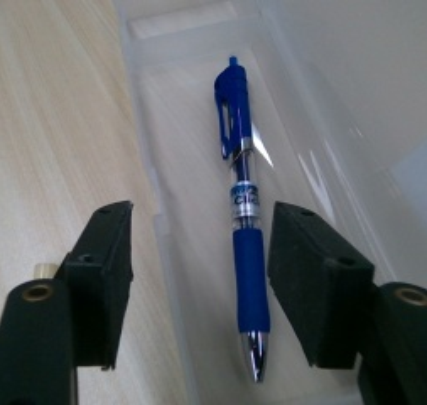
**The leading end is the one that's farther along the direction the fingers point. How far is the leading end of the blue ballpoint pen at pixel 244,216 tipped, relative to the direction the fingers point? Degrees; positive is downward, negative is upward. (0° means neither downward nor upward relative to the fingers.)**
-46

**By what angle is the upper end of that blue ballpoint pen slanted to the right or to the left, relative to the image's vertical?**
to the left by 5 degrees

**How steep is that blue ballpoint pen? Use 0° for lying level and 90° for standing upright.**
1 degree

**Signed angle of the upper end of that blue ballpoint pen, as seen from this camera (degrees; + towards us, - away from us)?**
-28

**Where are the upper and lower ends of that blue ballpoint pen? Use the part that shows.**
229,57 and 260,382

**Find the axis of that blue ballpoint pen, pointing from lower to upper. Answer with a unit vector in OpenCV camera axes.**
[-0.05, -0.90, 0.43]

